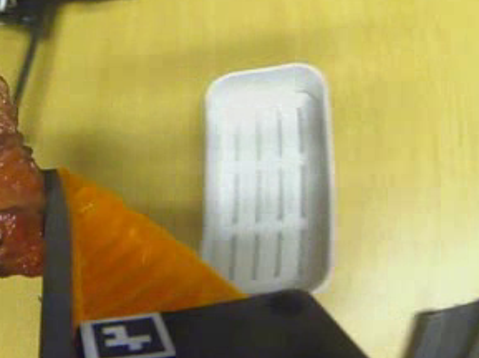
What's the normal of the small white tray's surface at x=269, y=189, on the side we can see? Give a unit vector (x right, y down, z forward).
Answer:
x=-0.12, y=-0.15, z=-0.98
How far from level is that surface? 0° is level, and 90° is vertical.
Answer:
1°
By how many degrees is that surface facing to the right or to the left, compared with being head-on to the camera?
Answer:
4° to the left
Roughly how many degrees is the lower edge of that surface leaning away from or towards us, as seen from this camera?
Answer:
7° towards us
